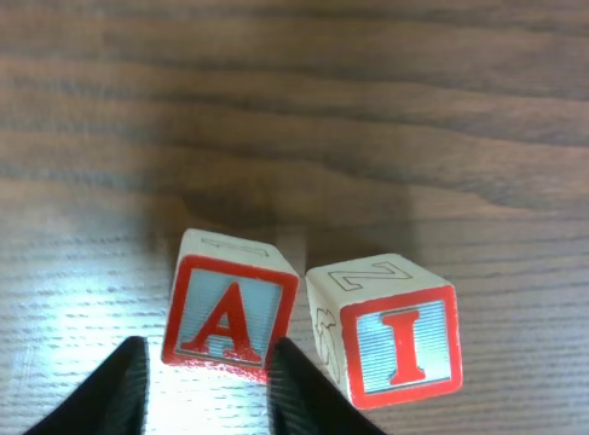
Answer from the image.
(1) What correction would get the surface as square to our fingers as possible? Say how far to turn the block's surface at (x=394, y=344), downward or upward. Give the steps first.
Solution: Normal (right, down, forward): (0.25, 0.16, -0.96)
Fingers: (-0.20, -0.44, 0.88)
Result: turn it 17 deg down
